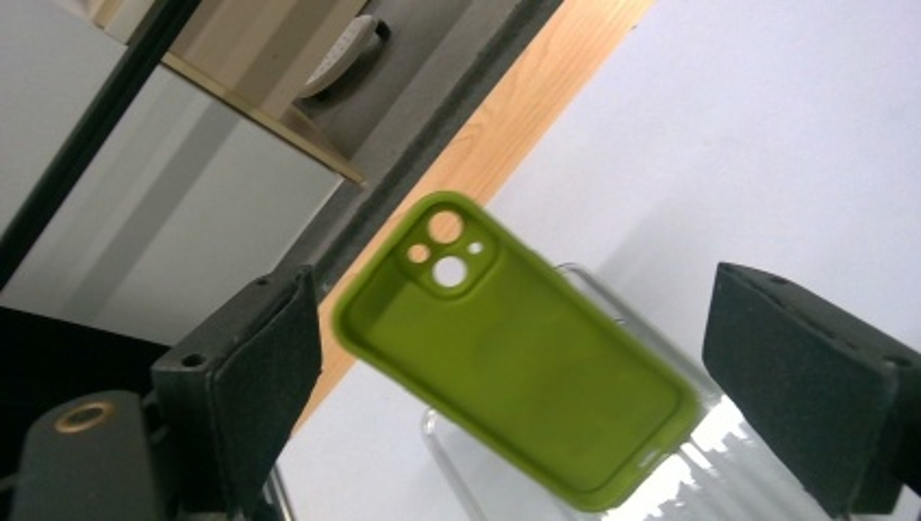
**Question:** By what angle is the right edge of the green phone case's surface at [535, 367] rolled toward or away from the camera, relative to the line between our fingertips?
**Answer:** 4° away from the camera

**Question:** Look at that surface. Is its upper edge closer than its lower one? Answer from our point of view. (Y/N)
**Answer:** Y

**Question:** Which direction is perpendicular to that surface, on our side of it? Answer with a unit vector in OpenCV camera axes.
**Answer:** (0.06, 0.25, -0.97)

